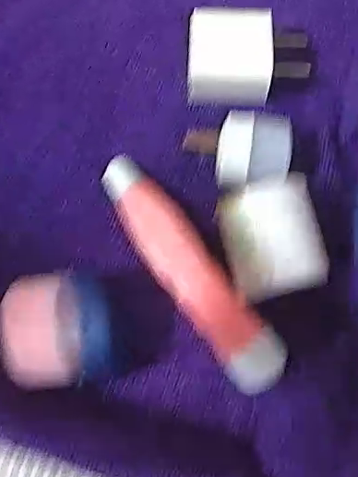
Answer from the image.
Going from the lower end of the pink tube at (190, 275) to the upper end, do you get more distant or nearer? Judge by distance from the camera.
More distant.
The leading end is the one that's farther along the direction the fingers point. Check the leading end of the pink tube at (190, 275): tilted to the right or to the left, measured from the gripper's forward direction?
To the left.
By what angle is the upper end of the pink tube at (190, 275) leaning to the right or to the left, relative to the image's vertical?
To the left by 36 deg.
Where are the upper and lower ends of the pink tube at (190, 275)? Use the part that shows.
(111, 160) and (272, 385)
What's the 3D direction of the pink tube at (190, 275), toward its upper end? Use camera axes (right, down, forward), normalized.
(-0.56, -0.80, 0.20)
